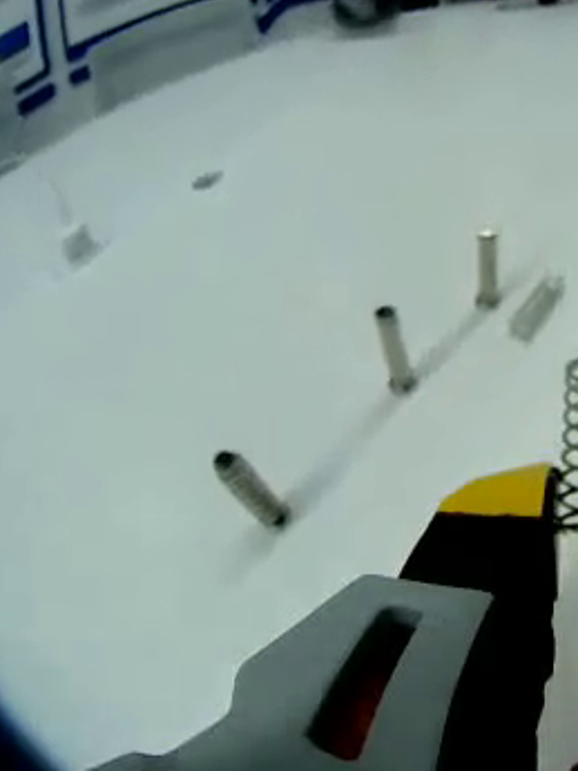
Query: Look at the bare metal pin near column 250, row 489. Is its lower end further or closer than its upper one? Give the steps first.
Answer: Ends: lower column 284, row 523; upper column 218, row 453
Axis, upper to lower (right, down, forward): [0.33, 0.61, 0.72]
Result: further
